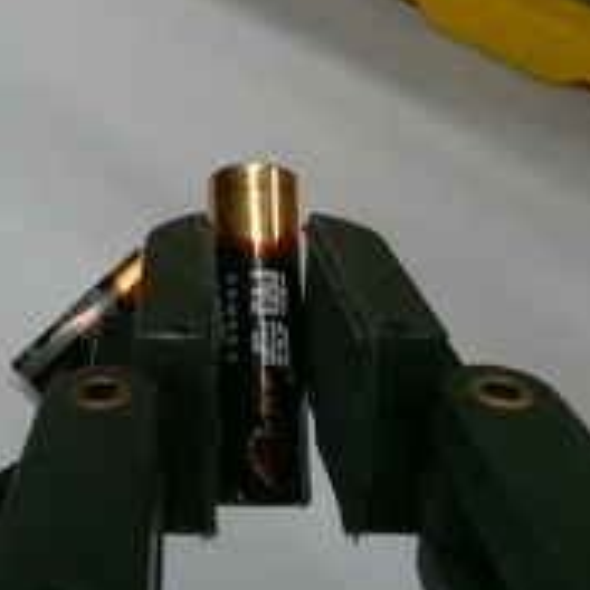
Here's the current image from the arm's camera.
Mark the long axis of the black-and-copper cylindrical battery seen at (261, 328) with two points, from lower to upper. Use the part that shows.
(268, 504) and (253, 162)

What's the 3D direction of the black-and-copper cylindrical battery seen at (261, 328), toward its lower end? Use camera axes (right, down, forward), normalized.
(0.05, 0.97, -0.22)

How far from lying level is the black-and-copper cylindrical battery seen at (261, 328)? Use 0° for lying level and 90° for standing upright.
16°

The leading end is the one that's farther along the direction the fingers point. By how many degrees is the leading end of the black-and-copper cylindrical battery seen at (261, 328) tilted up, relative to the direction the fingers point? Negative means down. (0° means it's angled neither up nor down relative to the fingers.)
54

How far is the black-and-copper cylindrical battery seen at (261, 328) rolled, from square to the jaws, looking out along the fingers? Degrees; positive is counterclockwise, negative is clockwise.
1

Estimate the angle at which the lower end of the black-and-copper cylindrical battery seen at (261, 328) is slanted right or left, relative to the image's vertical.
right by 3°

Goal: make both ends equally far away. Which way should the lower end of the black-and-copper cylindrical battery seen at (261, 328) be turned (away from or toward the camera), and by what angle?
turn it away from the camera by 11°

